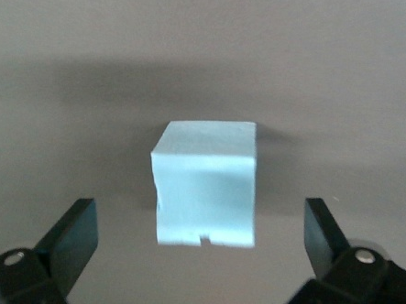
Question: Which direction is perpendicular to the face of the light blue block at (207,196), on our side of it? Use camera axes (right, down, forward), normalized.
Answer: x=-0.11, y=0.39, z=-0.91

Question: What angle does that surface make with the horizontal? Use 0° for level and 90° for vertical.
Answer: 1 deg

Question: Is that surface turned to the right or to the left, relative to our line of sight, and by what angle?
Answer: Left by 6 deg

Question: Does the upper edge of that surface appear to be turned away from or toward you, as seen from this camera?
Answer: Toward

